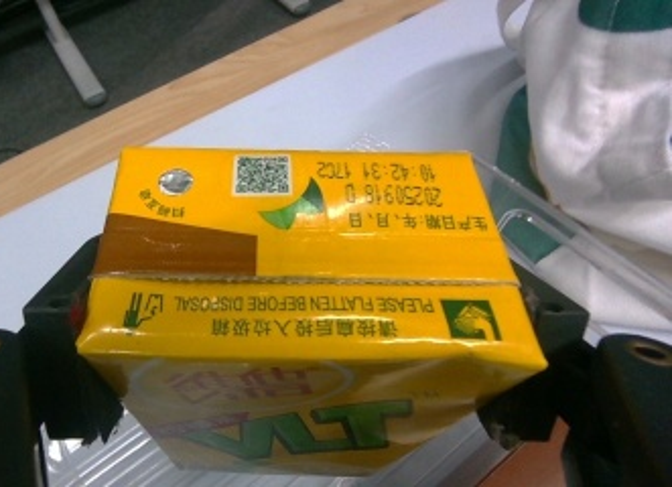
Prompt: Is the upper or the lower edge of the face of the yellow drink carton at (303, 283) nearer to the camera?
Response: Lower.

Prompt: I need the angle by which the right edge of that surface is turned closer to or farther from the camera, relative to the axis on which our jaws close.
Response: Closer by 1°.

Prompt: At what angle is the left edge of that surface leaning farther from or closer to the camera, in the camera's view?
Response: Closer by 7°.

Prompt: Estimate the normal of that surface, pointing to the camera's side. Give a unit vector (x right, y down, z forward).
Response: [0.17, -0.50, -0.85]

